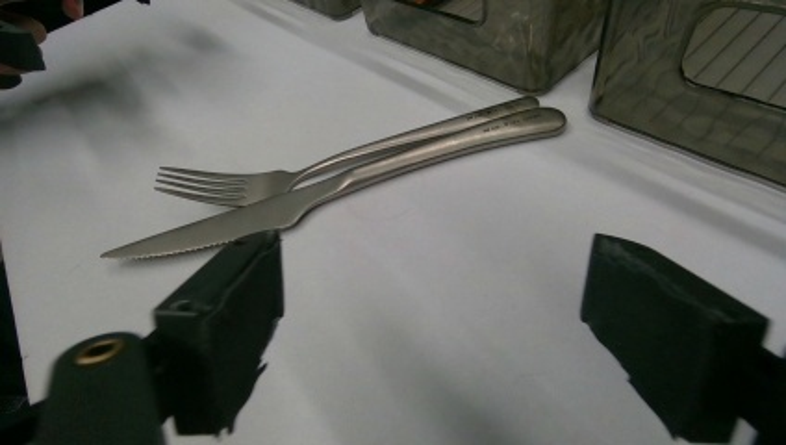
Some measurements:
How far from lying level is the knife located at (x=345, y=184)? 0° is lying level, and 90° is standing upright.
0°
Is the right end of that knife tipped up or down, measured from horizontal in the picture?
up
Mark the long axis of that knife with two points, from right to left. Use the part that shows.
(x=562, y=108) and (x=107, y=268)
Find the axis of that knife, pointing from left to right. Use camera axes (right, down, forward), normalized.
[0.94, -0.33, 0.01]
